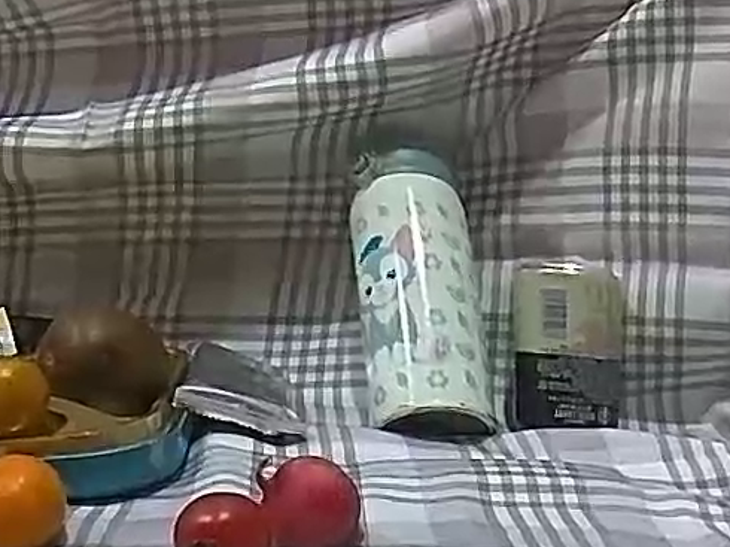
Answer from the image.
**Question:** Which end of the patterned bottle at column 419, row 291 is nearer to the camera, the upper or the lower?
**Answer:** the lower end

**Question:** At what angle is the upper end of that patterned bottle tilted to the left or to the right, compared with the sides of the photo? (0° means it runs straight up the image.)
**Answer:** to the left by 4°

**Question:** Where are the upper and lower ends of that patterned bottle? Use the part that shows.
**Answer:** column 408, row 147 and column 427, row 436

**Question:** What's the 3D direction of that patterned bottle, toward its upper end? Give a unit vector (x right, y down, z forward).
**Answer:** [-0.01, -0.82, 0.57]

